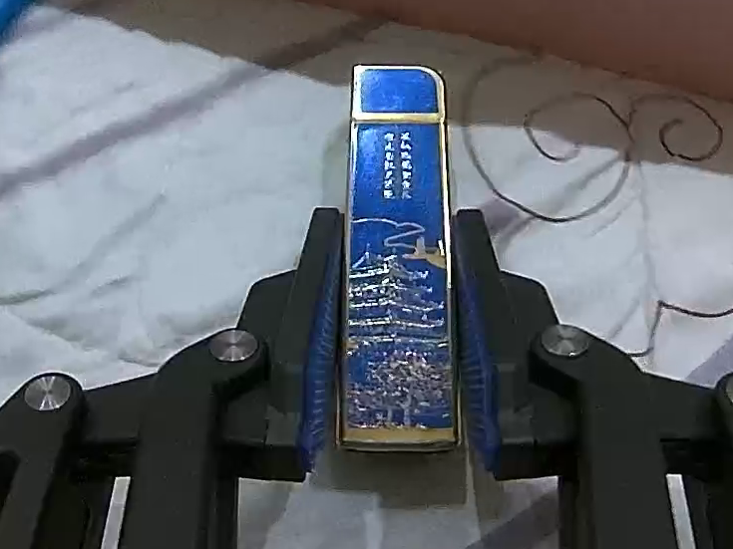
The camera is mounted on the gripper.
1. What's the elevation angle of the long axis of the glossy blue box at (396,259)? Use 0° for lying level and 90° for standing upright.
2 degrees
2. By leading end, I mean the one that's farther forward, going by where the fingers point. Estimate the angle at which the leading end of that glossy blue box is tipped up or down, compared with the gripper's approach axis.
up by 38 degrees
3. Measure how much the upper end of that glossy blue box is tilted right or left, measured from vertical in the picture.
left by 1 degree
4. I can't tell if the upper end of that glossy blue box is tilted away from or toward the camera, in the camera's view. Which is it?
away from the camera
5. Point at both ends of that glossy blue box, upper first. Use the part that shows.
(391,66) and (401,450)
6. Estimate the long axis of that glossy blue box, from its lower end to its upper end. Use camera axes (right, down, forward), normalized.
[0.00, -0.95, 0.33]
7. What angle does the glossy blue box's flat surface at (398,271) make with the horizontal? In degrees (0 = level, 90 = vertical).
4 degrees
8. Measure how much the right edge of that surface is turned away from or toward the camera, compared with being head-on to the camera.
0 degrees
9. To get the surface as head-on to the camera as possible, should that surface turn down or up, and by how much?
turn it down by 19 degrees
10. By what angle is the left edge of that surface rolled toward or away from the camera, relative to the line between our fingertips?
0 degrees
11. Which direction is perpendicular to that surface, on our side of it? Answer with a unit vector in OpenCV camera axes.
[-0.04, -0.32, -0.95]
